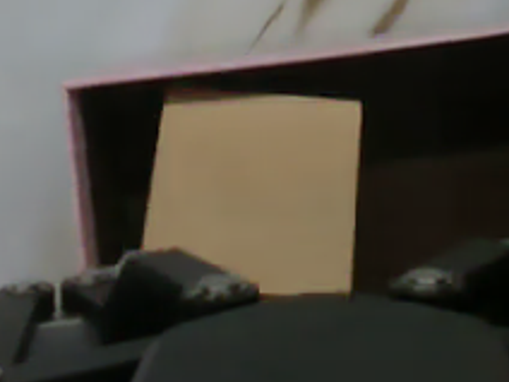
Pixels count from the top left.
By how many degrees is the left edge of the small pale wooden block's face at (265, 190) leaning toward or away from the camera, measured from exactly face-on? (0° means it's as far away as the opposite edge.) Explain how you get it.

Normal (right, down, forward): (-0.04, -0.15, -0.99)
Result: 2 degrees away from the camera

